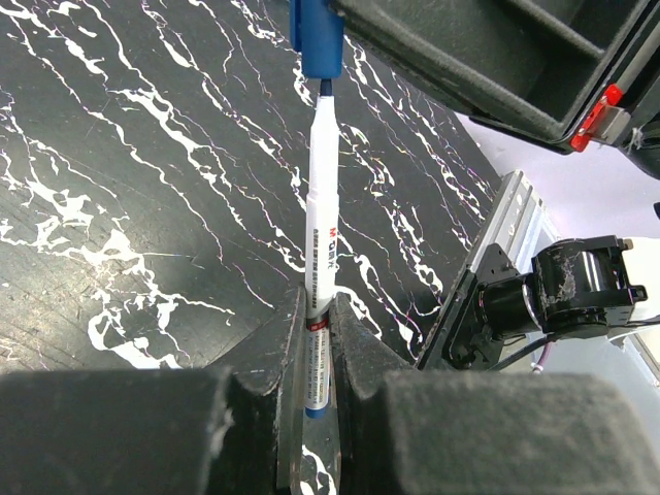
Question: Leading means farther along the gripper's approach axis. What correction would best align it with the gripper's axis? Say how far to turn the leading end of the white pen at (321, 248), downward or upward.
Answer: Turn it 66° down

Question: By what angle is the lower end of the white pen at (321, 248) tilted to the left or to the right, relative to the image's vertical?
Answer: 2° left

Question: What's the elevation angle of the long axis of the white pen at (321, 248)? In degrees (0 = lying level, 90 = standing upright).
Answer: 39°

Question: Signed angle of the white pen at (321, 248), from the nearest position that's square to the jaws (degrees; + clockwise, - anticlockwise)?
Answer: 2

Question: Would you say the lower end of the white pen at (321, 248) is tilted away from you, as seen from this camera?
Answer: Yes

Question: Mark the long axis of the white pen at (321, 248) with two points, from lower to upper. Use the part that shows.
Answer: (316, 417) and (326, 79)

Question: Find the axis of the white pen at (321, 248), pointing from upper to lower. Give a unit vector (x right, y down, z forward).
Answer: [-0.04, 0.90, 0.44]

